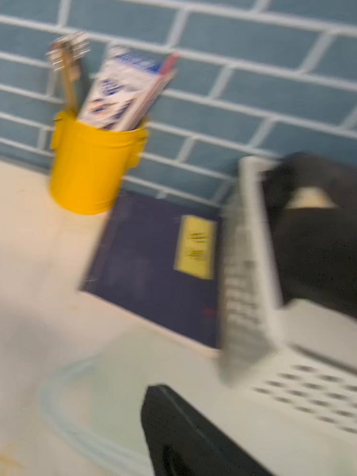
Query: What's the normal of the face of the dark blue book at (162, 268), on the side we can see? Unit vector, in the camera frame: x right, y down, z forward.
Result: [0.38, -0.66, -0.65]
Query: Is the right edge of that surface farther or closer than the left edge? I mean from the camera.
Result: Farther.
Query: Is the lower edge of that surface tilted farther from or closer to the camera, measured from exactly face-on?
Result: Closer to the camera.
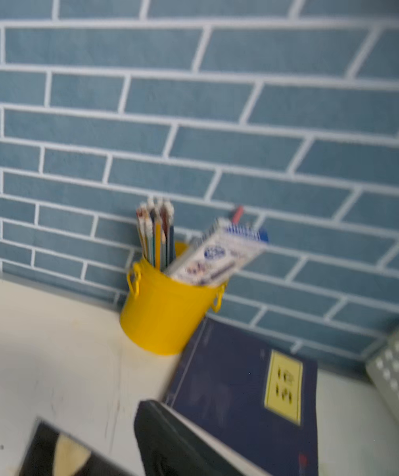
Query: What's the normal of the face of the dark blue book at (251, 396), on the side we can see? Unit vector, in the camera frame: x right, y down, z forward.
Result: [0.32, -0.83, -0.45]
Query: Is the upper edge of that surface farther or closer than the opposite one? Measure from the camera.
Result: Farther.
